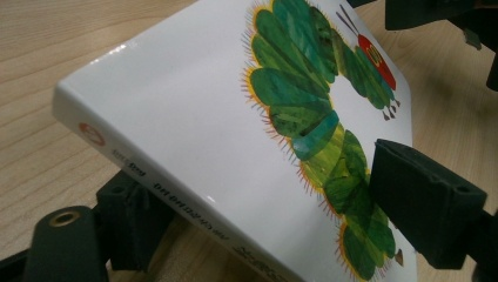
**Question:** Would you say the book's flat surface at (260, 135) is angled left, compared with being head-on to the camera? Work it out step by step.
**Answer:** Normal (right, down, forward): x=0.56, y=-0.37, z=-0.74
Result: no

